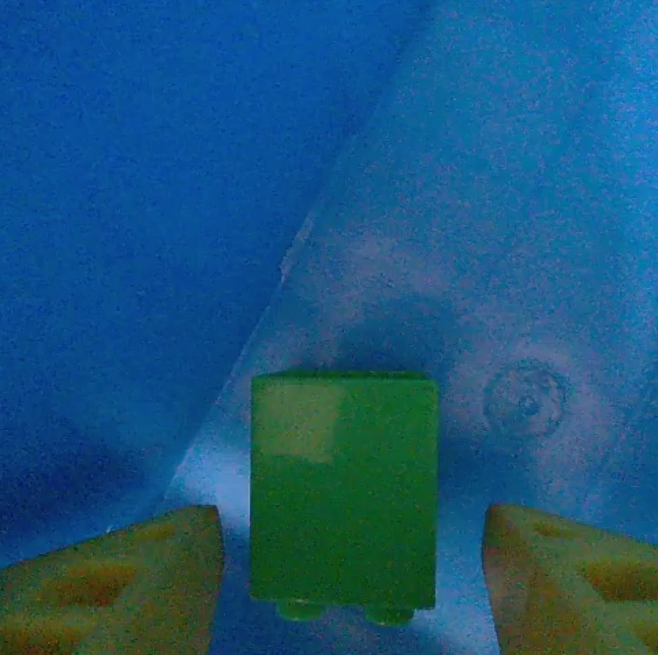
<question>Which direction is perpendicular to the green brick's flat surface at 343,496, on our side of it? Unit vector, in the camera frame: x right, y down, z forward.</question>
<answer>(-0.11, -0.04, -0.99)</answer>
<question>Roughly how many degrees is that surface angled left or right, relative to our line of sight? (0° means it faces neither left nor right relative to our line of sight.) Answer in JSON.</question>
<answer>{"direction": "left", "degrees": 5}</answer>
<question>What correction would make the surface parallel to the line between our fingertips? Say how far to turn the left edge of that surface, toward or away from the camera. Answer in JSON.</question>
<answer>{"turn": "toward", "degrees": 4}</answer>
